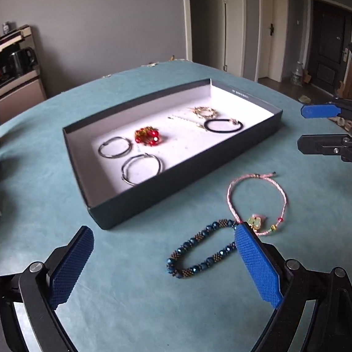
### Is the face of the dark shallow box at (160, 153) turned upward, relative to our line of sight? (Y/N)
Y

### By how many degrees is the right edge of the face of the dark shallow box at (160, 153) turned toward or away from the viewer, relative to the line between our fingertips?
5 degrees toward.

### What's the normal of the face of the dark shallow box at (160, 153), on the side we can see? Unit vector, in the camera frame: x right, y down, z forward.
[-0.03, -0.68, -0.73]

